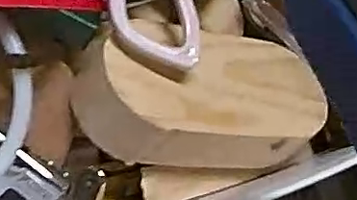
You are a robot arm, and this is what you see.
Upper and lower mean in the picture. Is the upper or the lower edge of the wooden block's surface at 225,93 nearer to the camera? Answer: The lower edge
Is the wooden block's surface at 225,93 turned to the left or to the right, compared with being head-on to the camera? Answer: To the right
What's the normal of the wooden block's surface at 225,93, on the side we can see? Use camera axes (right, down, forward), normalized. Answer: x=0.54, y=-0.49, z=-0.69
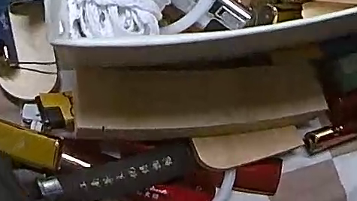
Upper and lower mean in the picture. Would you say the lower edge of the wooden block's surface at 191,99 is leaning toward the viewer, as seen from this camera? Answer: Yes
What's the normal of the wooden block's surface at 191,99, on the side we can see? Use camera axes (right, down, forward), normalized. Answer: x=0.20, y=-0.36, z=-0.91
